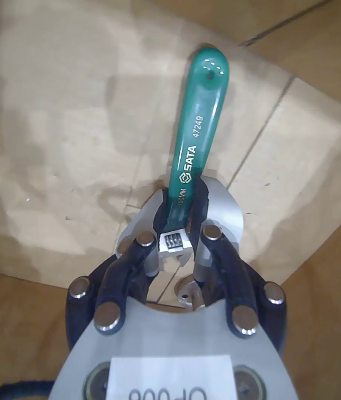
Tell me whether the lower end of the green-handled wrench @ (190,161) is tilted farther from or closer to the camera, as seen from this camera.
farther from the camera
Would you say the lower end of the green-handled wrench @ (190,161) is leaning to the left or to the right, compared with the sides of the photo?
to the left
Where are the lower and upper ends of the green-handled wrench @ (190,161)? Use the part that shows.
(168,258) and (214,48)
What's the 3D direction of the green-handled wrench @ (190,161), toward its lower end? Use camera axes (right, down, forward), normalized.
[-0.16, 0.86, 0.48]
